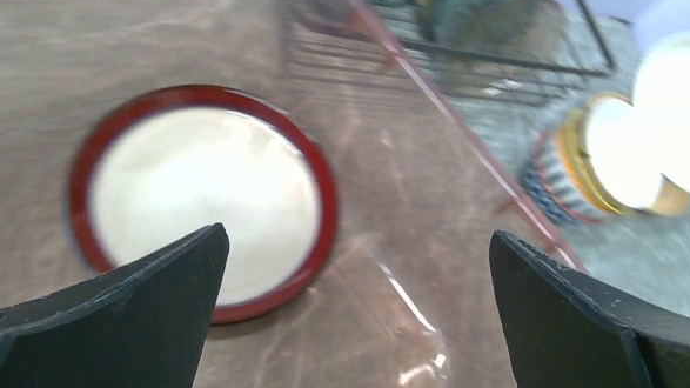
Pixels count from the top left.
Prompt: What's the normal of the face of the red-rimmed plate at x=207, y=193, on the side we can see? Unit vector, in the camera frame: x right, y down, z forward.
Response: [0.35, -0.40, -0.84]

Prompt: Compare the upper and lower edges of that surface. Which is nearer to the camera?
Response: The lower edge

